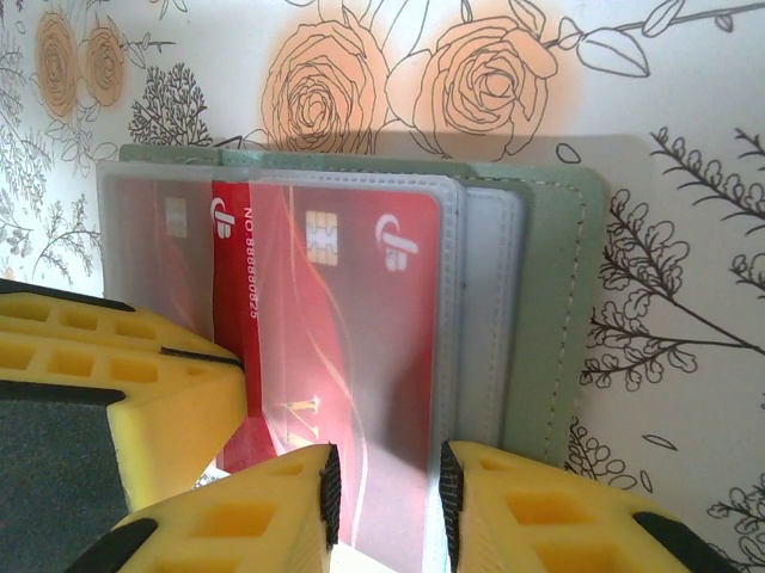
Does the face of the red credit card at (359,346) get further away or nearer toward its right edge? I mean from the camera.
Nearer

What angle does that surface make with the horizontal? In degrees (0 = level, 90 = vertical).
3°

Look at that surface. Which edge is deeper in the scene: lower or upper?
Lower

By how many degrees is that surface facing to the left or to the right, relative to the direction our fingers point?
Left by 34°

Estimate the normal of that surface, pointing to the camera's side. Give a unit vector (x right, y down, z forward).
(-0.55, 0.21, -0.81)

